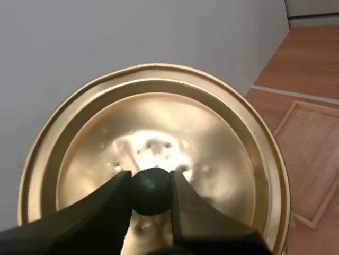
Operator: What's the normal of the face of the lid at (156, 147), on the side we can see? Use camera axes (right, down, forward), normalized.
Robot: (-0.04, -0.21, -0.98)
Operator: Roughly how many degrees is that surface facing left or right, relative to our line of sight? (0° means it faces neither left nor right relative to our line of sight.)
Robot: left by 6 deg
